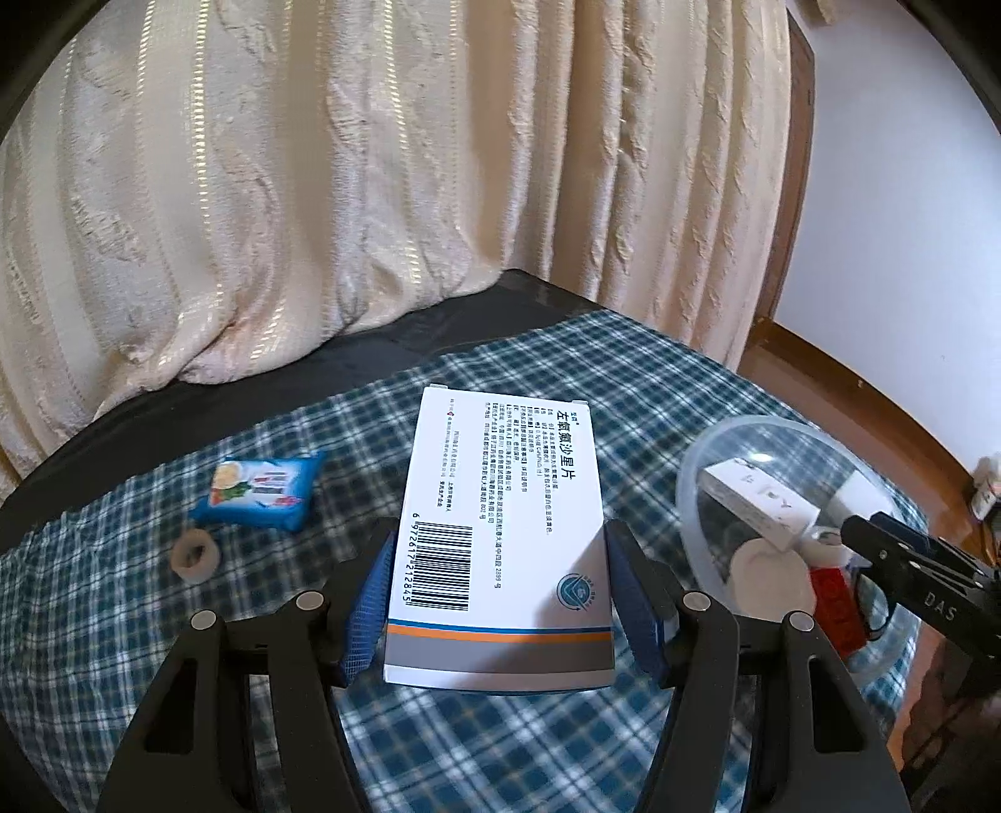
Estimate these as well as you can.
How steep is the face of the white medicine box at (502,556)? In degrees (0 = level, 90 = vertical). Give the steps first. Normal (right, down, forward): (0.14, -0.64, -0.76)
Up: (0.02, -0.78, -0.62)
Result: 13°.
